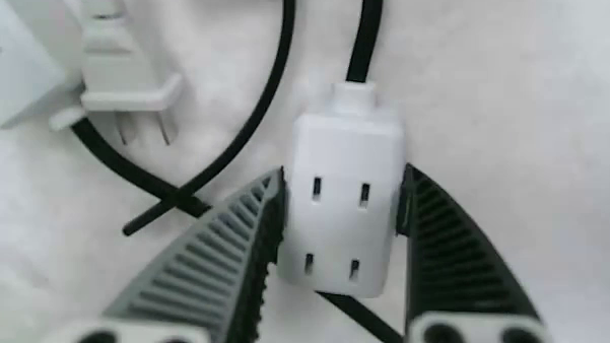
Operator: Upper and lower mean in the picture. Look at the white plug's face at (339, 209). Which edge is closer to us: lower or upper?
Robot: The upper edge
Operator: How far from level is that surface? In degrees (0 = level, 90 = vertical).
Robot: 13°
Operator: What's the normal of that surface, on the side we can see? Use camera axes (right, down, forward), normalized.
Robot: [-0.14, 0.28, -0.95]
